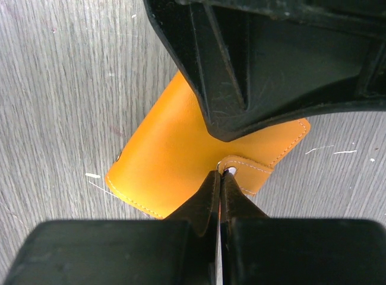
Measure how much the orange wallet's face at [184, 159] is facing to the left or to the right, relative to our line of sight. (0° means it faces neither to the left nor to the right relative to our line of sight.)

5° right

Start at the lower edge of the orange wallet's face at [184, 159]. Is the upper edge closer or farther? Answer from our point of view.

Closer

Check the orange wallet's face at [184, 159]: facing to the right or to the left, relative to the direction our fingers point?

Right

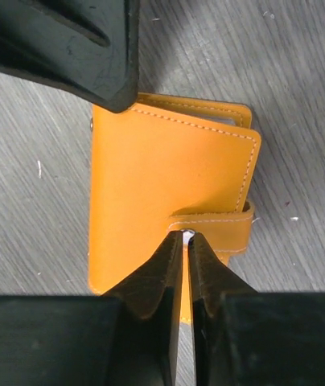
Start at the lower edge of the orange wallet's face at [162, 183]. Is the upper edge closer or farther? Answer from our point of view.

Closer

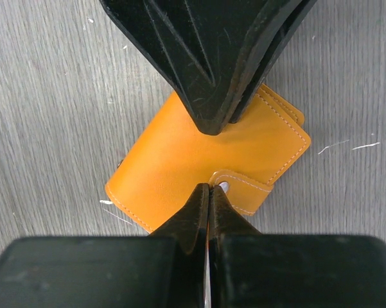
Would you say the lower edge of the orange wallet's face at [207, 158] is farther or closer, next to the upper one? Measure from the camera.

Farther

